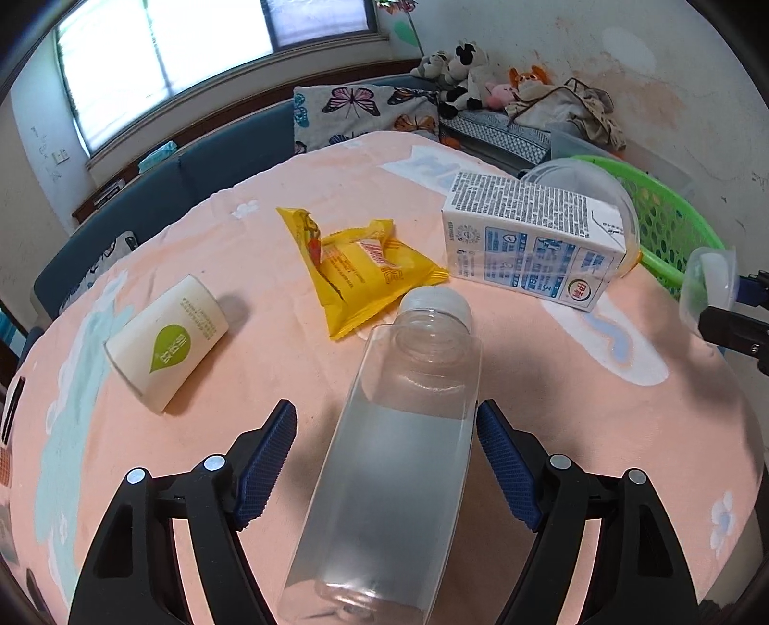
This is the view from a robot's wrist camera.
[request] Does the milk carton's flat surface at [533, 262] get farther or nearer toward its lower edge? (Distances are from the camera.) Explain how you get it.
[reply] Normal (right, down, forward): x=-0.39, y=0.83, z=-0.41
Result: Farther.
